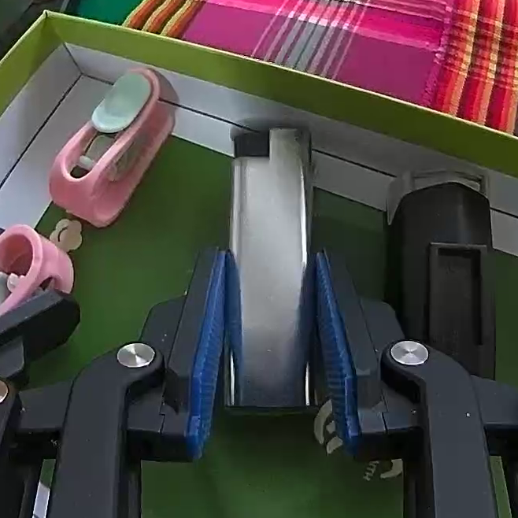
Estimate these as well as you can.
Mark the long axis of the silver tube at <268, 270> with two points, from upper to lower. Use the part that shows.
<269, 126> and <267, 412>
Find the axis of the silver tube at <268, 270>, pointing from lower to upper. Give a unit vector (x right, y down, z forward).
x=0.01, y=-0.98, z=0.20
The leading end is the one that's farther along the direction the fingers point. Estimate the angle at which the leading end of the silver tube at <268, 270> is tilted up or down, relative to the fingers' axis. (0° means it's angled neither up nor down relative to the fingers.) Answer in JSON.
{"direction": "up", "degrees": 50}
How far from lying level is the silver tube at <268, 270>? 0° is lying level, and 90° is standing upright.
8 deg
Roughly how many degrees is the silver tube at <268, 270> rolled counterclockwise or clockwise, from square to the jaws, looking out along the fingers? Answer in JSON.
{"direction": "clockwise", "degrees": 1}
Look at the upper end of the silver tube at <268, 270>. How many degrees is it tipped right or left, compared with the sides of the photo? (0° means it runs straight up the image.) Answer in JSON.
{"direction": "none", "degrees": 0}
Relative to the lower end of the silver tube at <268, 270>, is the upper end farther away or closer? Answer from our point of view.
farther away
